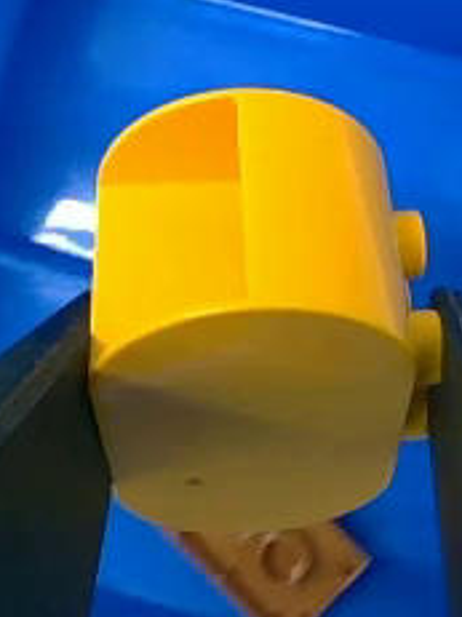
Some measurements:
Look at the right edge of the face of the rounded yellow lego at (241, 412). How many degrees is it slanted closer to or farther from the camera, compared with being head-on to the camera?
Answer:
Farther from the camera by 4 degrees
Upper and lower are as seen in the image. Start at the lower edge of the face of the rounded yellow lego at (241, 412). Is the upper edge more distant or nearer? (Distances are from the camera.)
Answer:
Nearer
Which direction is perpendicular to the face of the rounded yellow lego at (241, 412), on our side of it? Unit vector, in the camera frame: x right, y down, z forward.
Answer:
[0.03, 0.79, -0.61]
